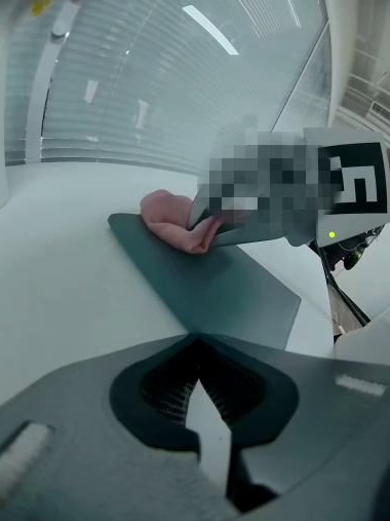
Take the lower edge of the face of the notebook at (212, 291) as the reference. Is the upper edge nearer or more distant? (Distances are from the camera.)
More distant.

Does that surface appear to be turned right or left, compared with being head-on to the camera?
Right.

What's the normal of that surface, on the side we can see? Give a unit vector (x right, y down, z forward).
[0.41, -0.66, -0.63]

